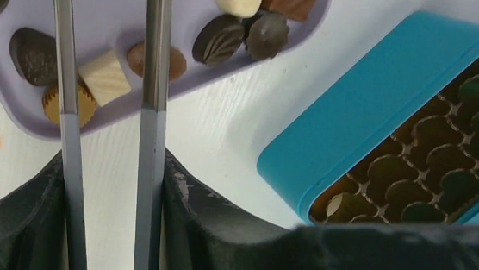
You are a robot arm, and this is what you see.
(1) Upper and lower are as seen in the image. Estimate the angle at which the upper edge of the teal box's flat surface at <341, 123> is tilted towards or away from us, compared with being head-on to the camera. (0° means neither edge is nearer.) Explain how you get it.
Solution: Normal (right, down, forward): x=-0.48, y=-0.53, z=-0.70
Result: away by 35°
